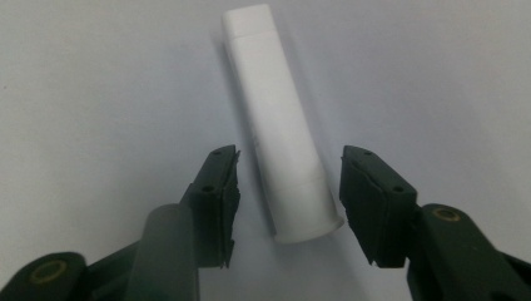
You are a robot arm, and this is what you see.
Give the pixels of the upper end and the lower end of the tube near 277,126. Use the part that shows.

243,6 and 309,239

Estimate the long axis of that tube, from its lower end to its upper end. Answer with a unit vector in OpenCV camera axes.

x=-0.26, y=-0.96, z=0.11

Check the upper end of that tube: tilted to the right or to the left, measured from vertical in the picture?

left

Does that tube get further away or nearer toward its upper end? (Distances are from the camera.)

further away

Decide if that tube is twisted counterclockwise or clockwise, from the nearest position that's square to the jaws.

CCW

